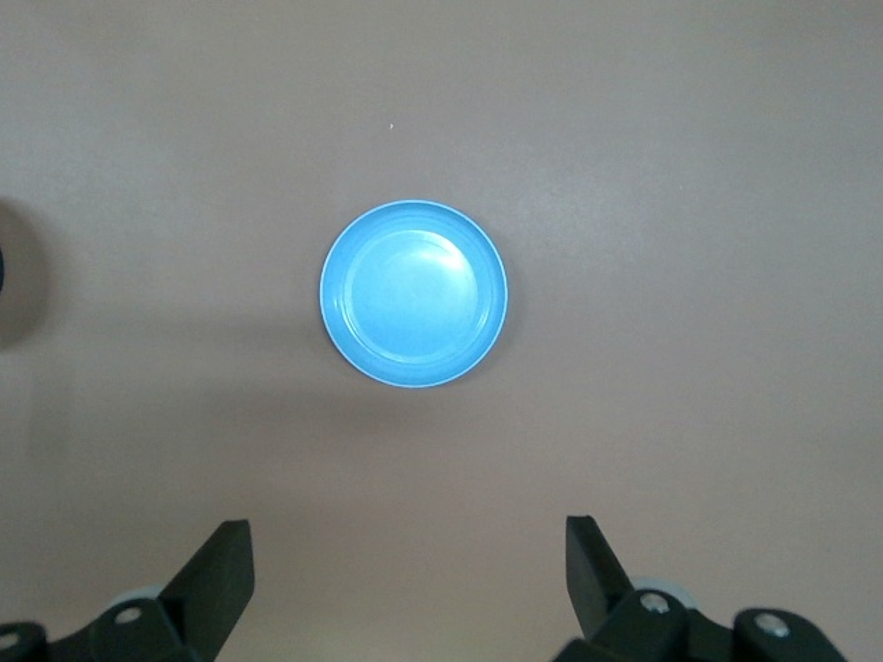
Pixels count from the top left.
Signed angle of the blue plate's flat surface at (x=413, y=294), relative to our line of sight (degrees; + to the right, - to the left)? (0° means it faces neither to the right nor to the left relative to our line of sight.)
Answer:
-4
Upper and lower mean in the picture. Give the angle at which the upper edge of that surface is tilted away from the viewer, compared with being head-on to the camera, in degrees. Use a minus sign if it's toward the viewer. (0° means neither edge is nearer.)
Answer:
-3
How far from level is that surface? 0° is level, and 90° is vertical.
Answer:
1 deg
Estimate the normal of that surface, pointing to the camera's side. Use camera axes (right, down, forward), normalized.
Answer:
x=-0.01, y=0.12, z=-0.99
